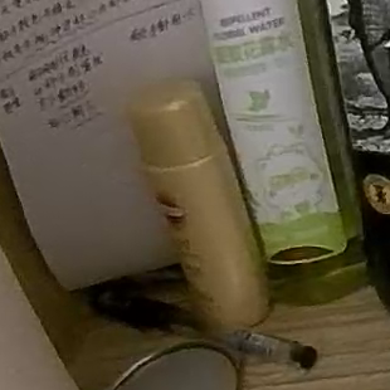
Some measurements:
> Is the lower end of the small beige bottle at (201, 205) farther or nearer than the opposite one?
farther
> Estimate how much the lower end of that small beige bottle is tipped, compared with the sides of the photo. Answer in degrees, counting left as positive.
-18
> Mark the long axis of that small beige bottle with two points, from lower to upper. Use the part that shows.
(245, 329) and (164, 79)
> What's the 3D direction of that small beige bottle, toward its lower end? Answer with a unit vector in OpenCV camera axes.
(0.34, 0.86, 0.38)
